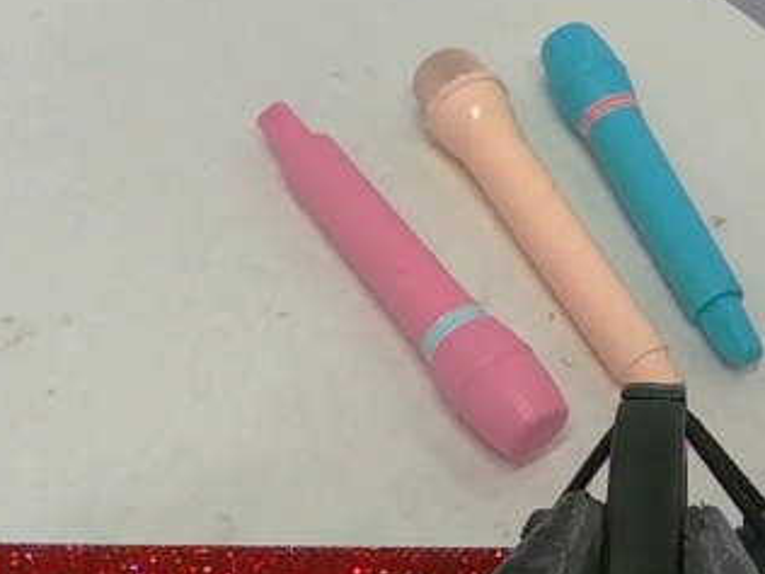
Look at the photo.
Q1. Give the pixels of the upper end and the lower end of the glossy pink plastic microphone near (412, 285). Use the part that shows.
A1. (265, 110) and (548, 445)

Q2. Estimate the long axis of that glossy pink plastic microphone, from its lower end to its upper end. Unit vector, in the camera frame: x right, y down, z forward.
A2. [-0.52, -0.65, 0.56]

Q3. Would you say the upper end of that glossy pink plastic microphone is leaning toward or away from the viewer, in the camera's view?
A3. Away from the viewer.

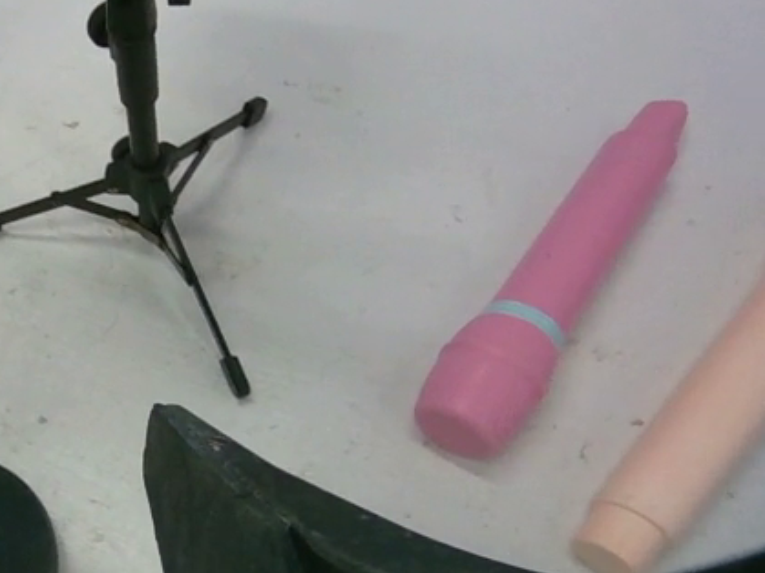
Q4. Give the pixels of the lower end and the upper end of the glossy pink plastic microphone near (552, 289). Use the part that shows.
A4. (446, 452) and (676, 101)

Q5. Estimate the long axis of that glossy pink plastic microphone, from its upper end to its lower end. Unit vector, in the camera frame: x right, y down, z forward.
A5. [-0.45, 0.66, -0.60]

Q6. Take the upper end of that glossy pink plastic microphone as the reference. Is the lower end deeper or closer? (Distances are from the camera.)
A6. Closer.

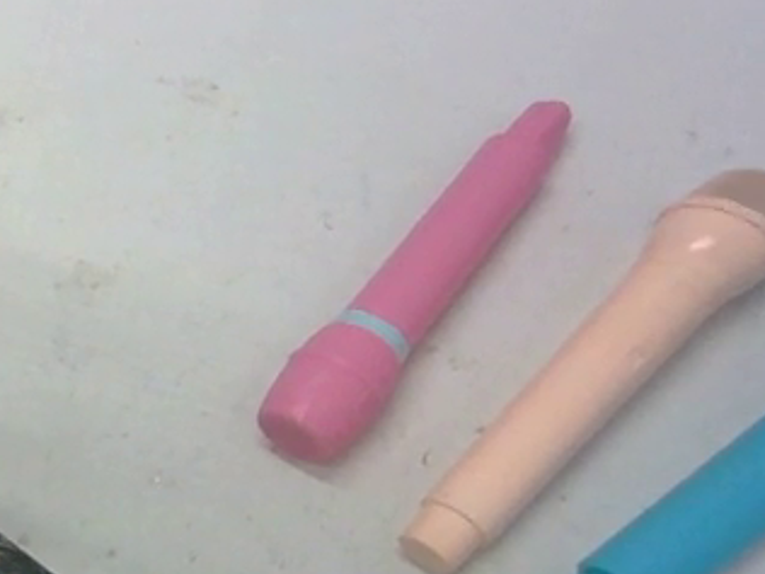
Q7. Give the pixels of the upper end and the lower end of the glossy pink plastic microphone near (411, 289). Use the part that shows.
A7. (561, 103) and (280, 452)

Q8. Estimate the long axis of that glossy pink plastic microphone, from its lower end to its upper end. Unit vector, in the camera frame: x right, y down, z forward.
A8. [0.47, -0.67, 0.58]

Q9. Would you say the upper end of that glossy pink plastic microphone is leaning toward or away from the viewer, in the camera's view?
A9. Away from the viewer.

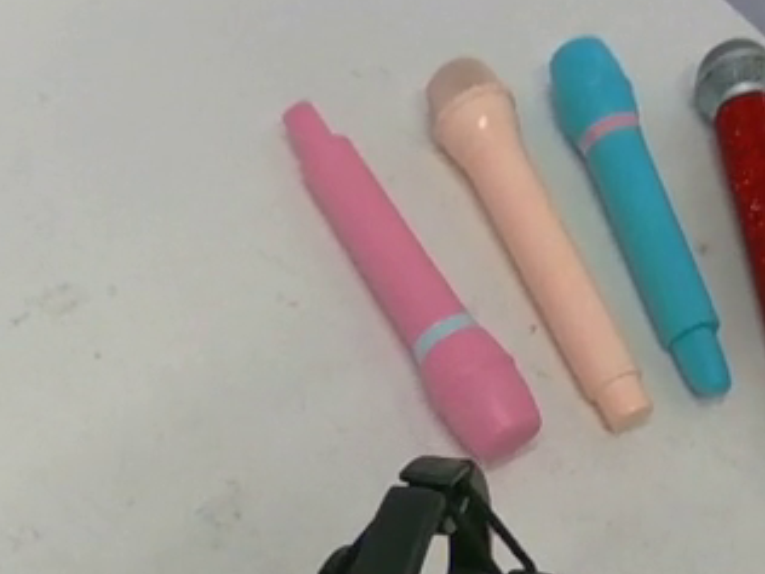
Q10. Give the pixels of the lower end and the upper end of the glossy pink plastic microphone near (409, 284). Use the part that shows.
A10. (517, 451) and (293, 105)

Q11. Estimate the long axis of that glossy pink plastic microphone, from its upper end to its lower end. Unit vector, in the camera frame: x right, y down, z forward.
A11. [0.46, 0.72, -0.52]

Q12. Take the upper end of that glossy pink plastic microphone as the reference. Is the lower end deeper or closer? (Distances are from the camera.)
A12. Closer.

